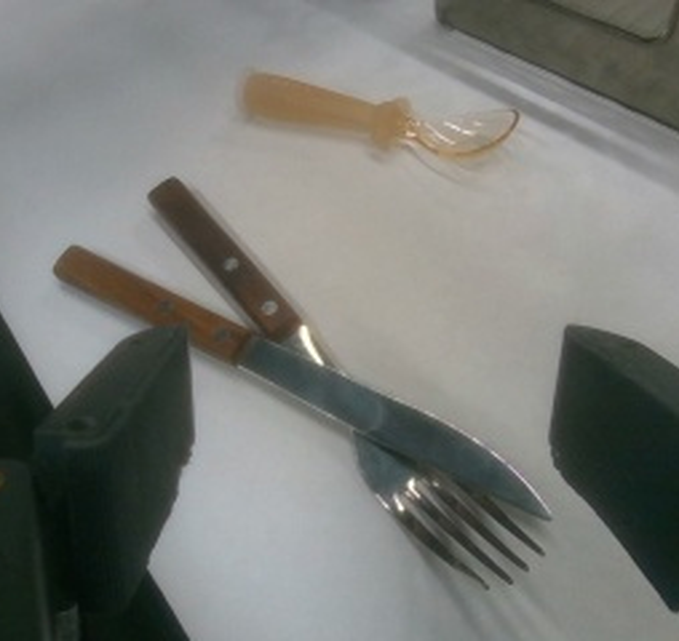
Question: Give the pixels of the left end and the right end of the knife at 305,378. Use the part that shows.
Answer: 62,253 and 554,506

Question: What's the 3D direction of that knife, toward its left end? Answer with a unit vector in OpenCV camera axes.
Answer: x=-0.85, y=-0.39, z=0.37

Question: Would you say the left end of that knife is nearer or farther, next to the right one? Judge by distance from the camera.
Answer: farther

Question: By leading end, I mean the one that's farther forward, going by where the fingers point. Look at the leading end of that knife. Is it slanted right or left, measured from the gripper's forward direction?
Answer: left

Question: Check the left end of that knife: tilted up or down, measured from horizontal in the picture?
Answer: up

